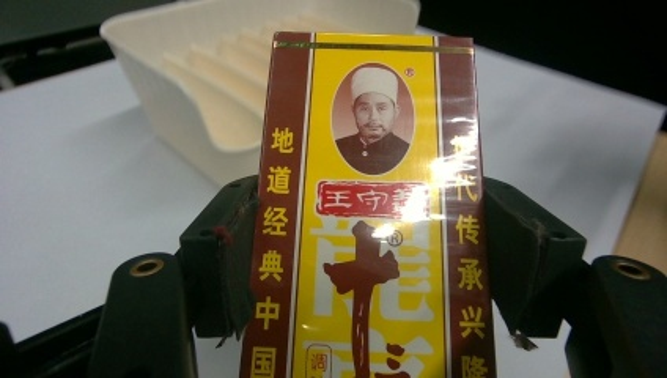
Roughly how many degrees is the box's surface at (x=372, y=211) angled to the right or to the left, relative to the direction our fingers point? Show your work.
Normal (right, down, forward): x=-0.03, y=-0.28, z=-0.96
Fingers: x=0.00, y=-0.30, z=0.95
Result: 2° left.
